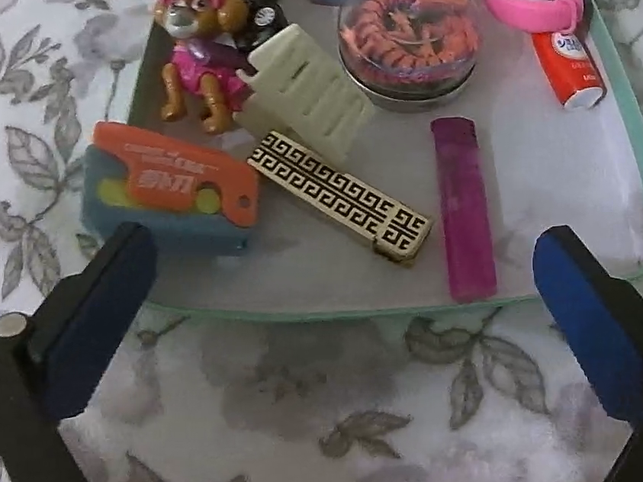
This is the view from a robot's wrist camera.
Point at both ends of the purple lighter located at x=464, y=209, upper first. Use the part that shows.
x=452, y=116 and x=473, y=302
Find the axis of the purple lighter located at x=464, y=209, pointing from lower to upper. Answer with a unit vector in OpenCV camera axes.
[0.01, -0.96, 0.27]
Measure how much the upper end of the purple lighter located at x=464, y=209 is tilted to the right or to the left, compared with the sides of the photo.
left by 7 degrees
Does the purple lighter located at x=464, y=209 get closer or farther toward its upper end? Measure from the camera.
farther
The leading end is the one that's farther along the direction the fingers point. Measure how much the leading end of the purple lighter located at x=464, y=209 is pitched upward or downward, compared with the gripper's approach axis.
up by 41 degrees
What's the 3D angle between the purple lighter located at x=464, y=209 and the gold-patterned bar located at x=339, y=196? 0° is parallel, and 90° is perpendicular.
55 degrees
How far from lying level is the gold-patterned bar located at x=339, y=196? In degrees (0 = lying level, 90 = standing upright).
2 degrees
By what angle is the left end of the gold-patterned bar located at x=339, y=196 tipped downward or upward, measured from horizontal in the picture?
up by 33 degrees
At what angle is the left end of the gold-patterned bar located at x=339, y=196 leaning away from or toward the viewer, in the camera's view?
away by 11 degrees
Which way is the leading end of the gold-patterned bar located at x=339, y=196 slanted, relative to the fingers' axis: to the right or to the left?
left
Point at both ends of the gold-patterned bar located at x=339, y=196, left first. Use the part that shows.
x=258, y=143 and x=421, y=247
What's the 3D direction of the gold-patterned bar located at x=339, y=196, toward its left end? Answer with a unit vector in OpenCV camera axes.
[-0.82, -0.55, 0.17]
